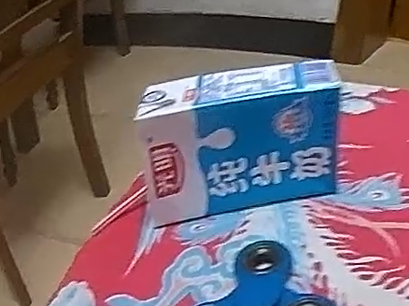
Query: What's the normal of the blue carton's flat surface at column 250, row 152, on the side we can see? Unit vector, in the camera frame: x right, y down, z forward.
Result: (-0.01, 0.48, -0.88)
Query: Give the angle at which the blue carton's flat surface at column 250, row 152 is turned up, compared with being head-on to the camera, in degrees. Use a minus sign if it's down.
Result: -29
